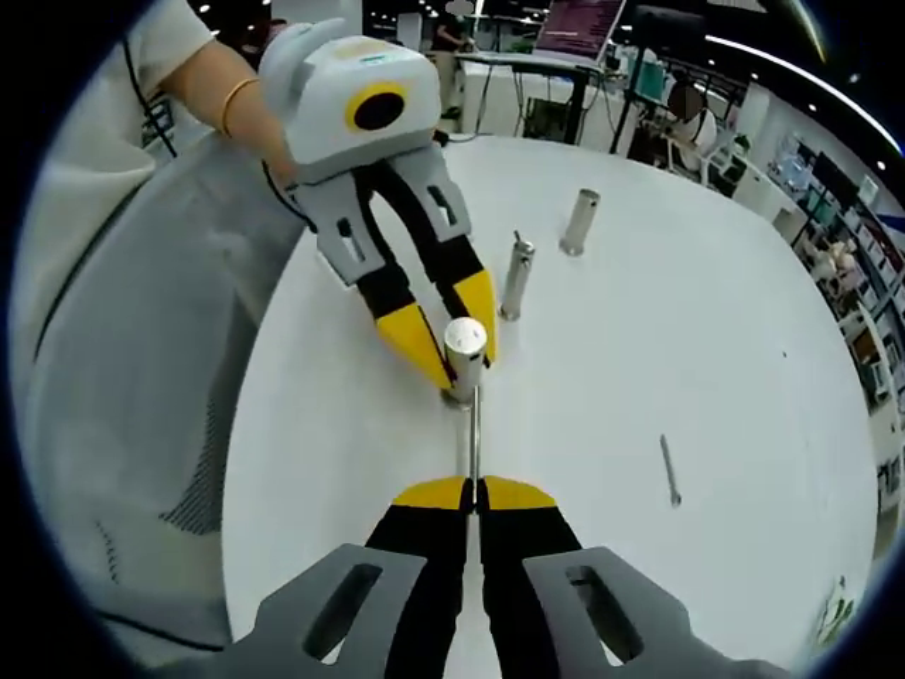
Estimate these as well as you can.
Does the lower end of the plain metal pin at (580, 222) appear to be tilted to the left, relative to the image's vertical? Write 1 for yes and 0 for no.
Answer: 1
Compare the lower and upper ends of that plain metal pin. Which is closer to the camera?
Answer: Upper.
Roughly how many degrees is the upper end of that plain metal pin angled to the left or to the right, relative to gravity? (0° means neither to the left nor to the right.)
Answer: 0°.
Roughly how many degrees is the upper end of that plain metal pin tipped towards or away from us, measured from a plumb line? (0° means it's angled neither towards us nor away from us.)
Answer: Away by 1°.
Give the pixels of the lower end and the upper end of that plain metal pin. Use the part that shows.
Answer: (568, 255) and (592, 190)
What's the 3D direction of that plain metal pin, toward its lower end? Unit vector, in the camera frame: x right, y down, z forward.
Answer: [-0.02, 0.57, 0.82]
